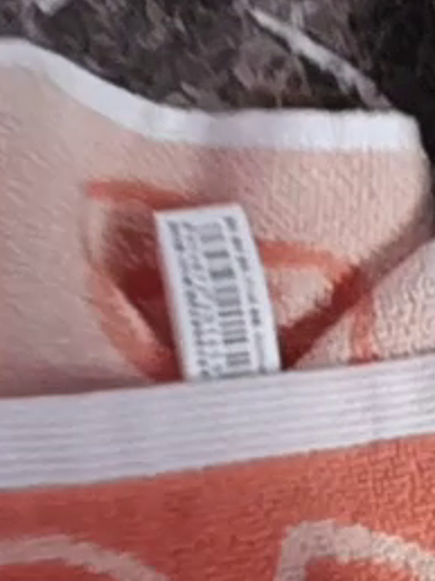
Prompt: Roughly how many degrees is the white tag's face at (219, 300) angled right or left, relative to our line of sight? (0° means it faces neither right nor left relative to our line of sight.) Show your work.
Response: Normal (right, down, forward): (0.09, -0.34, -0.94)
Result: right by 6 deg

